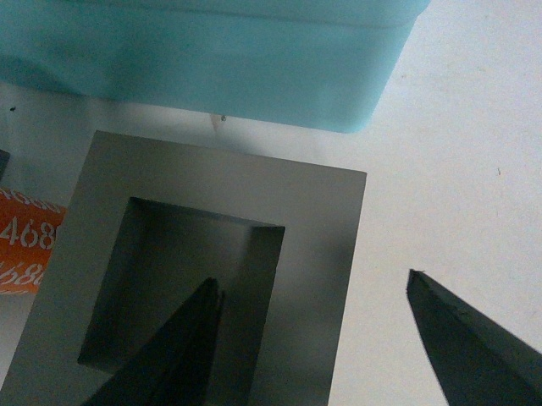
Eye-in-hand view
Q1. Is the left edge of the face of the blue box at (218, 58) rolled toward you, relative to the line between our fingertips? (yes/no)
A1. no

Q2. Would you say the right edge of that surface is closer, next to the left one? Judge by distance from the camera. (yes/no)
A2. yes

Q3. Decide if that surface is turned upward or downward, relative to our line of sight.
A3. down

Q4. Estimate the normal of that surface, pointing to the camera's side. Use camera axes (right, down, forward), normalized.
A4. (-0.21, 0.97, -0.11)

